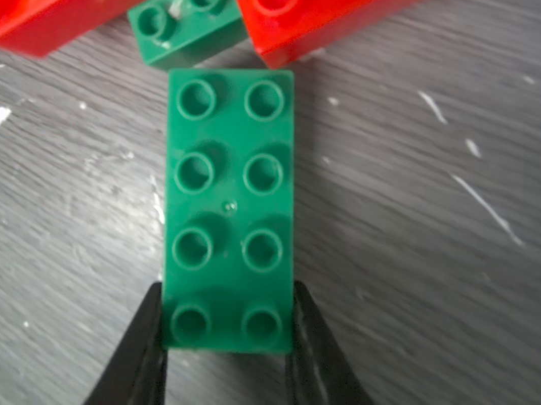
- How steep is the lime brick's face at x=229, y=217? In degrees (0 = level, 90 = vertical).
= 14°
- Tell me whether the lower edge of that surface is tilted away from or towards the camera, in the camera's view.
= away
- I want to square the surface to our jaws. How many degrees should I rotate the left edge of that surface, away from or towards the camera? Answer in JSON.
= {"turn": "towards", "degrees": 3}
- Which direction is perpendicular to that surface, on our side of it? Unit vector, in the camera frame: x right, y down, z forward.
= (0.06, 0.17, -0.98)
